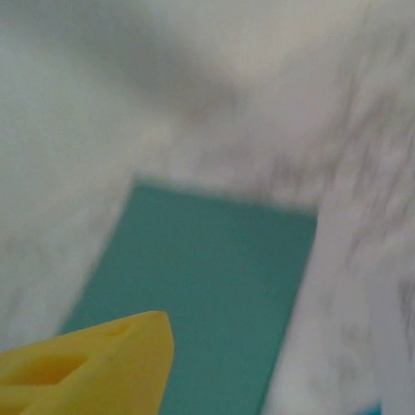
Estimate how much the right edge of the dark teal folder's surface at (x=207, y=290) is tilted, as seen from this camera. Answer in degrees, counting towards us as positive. 41
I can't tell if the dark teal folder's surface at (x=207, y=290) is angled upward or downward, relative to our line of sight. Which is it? Up
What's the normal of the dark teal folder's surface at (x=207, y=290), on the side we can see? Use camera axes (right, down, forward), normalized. [-0.64, -0.30, -0.71]
